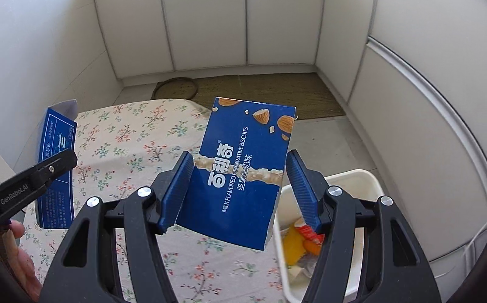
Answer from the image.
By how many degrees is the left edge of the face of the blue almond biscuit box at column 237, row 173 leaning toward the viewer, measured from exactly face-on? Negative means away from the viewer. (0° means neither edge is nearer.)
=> -10
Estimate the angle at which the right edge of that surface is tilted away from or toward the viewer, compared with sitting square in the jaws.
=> Toward by 10 deg
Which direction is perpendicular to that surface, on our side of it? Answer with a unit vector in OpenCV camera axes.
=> [-0.15, -0.25, -0.96]
